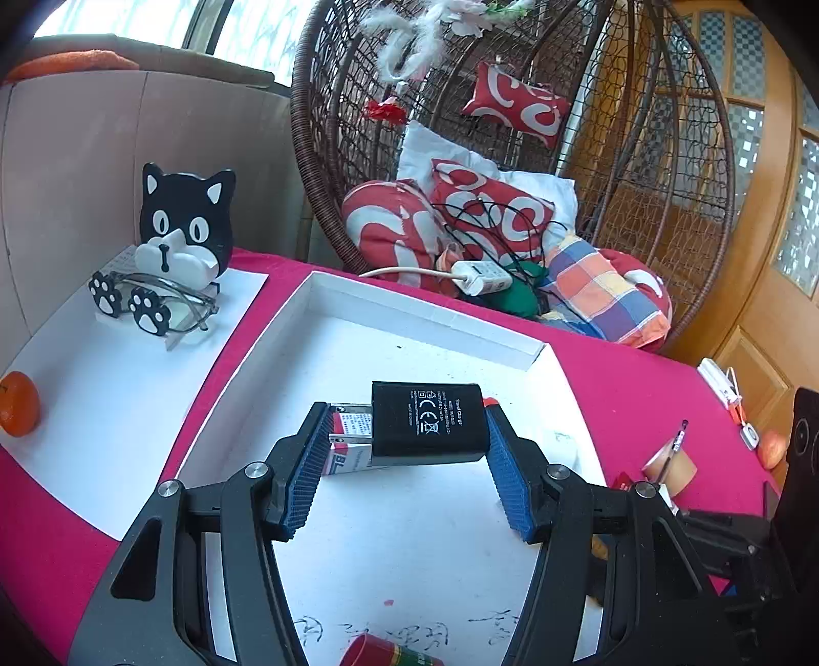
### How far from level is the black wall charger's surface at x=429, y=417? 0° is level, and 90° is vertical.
21°

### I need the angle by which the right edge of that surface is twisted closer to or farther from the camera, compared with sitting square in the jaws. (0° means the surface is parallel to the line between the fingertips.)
3° farther

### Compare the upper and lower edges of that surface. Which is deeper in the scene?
upper

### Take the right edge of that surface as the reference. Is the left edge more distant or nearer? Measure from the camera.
nearer

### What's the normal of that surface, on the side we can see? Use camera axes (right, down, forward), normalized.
(0.09, -0.59, -0.80)

